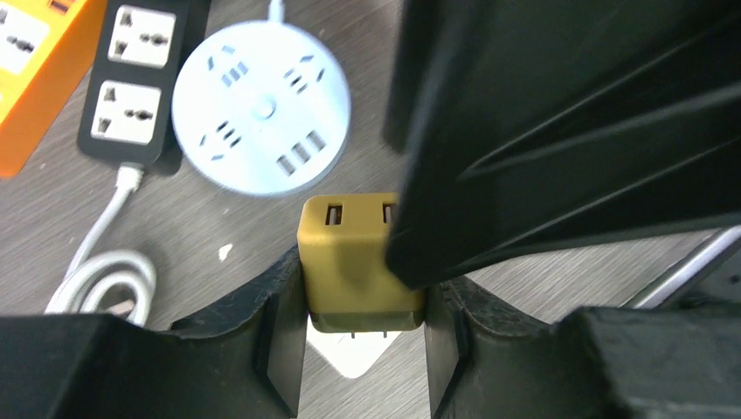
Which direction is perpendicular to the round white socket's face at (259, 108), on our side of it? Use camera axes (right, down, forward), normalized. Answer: (0.10, -0.02, -1.00)
